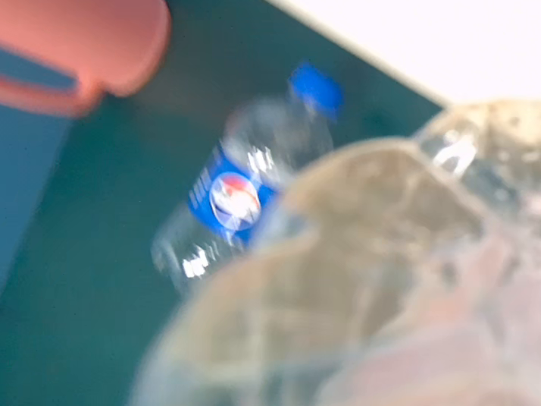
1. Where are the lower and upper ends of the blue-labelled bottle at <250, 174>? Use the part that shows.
<165, 284> and <327, 76>
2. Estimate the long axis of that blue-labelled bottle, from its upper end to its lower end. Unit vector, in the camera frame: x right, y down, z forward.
(-0.55, 0.79, 0.27)
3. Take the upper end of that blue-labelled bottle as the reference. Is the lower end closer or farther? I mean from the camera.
farther
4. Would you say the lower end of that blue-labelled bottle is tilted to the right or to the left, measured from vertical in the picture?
to the left
